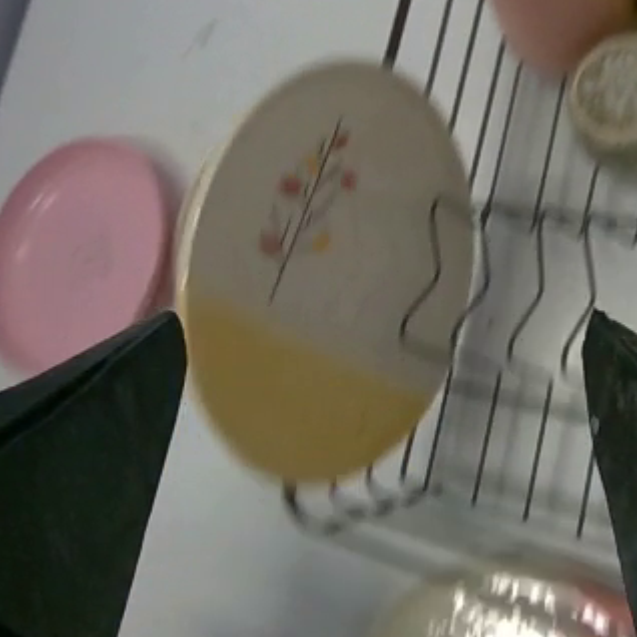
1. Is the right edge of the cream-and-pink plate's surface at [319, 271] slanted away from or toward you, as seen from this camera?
Away from me
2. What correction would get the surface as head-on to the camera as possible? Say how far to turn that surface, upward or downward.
Turn it 9 deg upward
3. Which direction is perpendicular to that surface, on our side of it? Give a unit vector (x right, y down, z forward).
(0.66, 0.16, -0.73)
